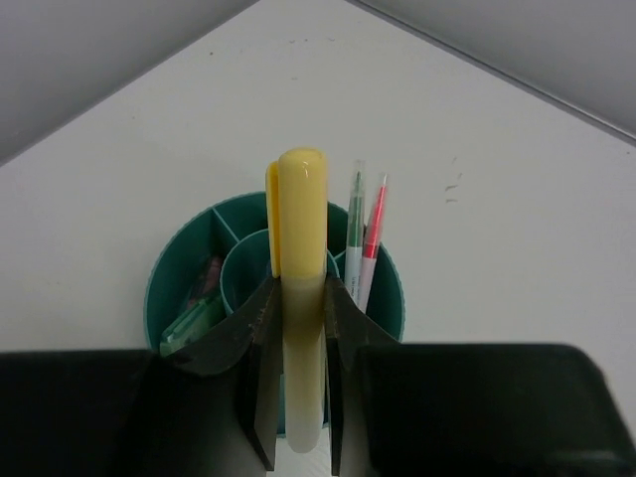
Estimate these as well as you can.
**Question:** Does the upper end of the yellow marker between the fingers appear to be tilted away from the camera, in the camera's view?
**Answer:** No

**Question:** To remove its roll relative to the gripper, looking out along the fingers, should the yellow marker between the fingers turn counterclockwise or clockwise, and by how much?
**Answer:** Turn it 1 degree clockwise

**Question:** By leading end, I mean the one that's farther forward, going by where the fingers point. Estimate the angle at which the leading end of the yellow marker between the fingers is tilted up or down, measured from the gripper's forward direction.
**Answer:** 61 degrees up

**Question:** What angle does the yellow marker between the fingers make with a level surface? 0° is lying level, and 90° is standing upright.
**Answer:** 51 degrees

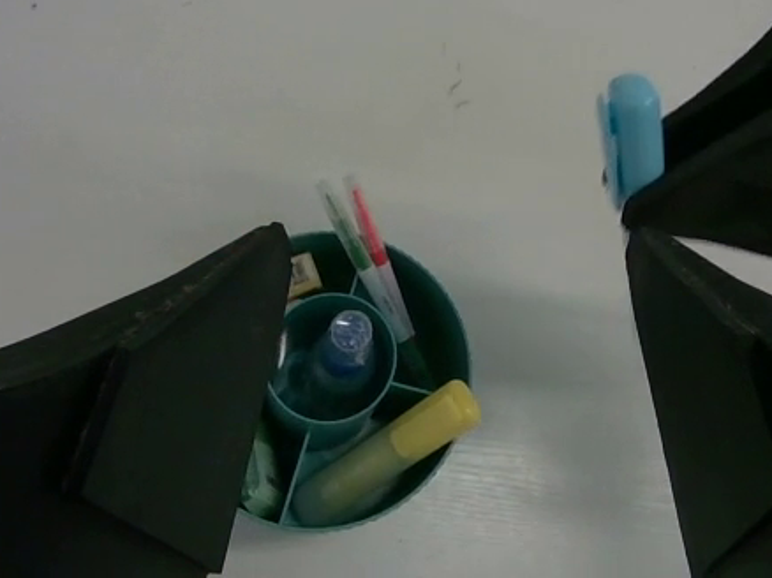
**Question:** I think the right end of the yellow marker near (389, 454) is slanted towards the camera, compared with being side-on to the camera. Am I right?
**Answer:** Yes

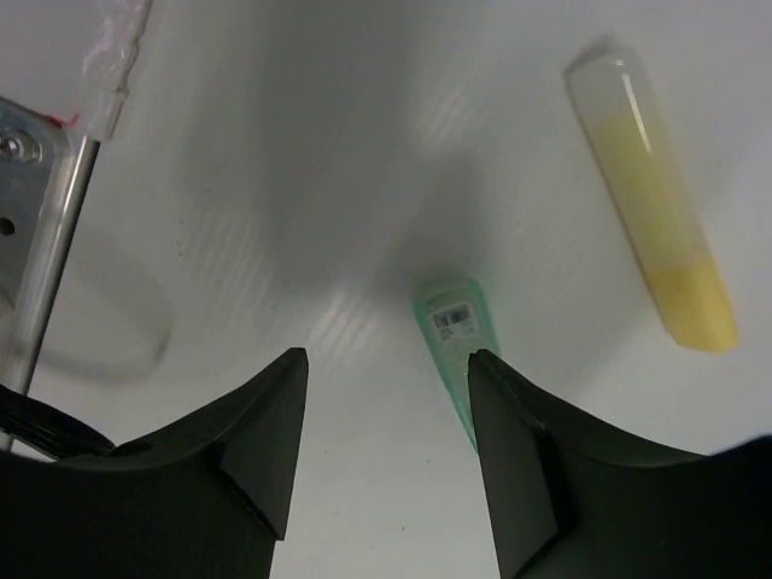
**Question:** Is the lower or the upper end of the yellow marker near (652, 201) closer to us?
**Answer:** Upper

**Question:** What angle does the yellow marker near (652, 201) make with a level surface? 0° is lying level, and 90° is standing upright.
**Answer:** 5 degrees

